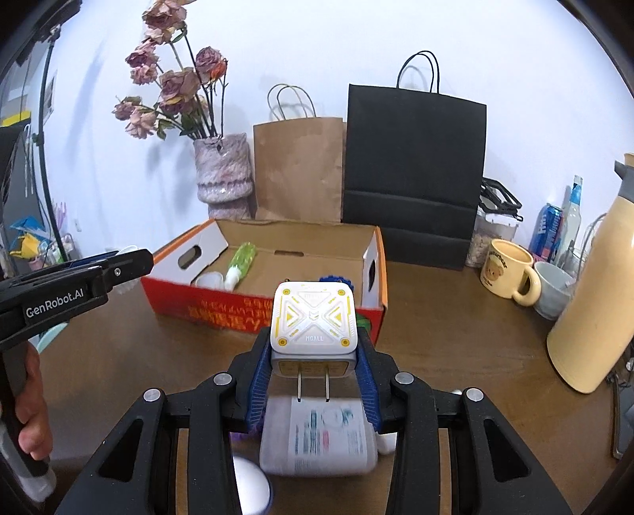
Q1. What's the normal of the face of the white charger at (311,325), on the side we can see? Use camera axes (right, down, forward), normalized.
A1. [0.00, -0.66, -0.75]

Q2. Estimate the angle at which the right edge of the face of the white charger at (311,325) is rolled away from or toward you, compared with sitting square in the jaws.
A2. toward me by 1°

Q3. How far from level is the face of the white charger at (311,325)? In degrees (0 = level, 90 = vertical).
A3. 20°

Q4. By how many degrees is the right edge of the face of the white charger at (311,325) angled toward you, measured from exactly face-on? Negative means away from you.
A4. 1

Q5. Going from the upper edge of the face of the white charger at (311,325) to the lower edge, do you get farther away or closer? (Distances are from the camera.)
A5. closer

